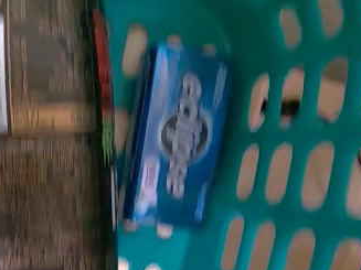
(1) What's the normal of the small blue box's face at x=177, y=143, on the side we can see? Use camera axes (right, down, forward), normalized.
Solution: [0.37, -0.07, -0.93]
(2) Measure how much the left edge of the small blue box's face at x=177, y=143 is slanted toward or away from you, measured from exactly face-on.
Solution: 21° toward me
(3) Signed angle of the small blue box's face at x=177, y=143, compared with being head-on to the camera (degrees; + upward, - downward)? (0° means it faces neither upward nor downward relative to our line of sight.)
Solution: 4
